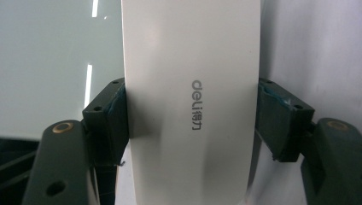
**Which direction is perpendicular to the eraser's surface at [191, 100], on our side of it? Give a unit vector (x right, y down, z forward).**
(0.07, 0.14, -0.99)

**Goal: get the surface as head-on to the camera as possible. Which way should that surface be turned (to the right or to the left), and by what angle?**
turn it 7 deg left

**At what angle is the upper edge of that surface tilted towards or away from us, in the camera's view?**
7 deg towards

